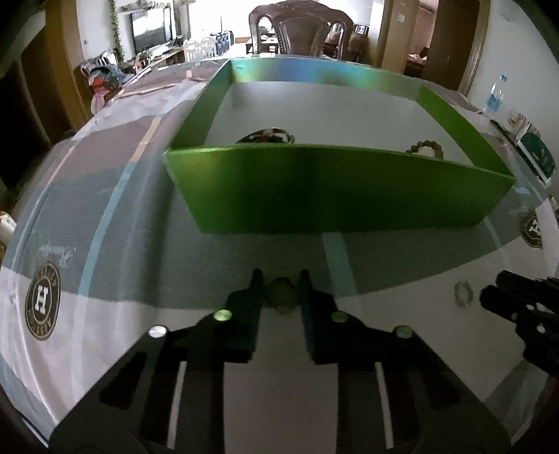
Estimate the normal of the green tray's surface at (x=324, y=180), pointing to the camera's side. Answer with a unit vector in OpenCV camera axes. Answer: [0.04, 0.84, -0.54]
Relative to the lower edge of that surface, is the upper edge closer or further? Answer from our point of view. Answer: closer
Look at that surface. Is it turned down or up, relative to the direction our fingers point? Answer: down
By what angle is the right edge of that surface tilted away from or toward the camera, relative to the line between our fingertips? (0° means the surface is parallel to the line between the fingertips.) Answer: 2 deg away
